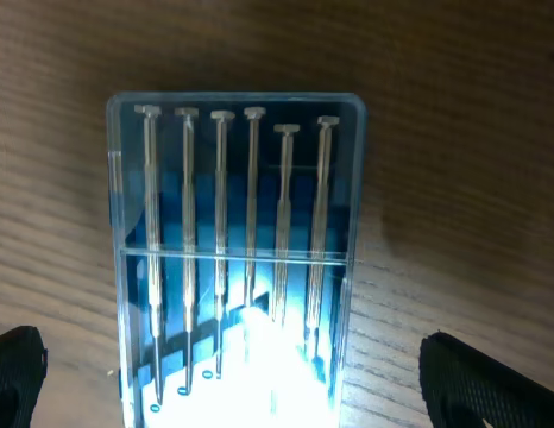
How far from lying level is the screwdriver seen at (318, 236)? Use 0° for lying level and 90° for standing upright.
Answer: 0°
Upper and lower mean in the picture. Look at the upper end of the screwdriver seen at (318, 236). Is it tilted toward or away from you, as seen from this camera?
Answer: toward
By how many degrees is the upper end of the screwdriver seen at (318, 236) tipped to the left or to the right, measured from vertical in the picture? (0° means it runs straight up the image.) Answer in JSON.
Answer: {"direction": "right", "degrees": 4}
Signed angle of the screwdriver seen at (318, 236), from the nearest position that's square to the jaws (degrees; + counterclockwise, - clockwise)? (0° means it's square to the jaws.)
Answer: -1
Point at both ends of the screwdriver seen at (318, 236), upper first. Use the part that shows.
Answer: (326, 116) and (310, 359)
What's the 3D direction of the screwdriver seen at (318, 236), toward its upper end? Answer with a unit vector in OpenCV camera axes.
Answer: [0.04, -0.98, -0.20]
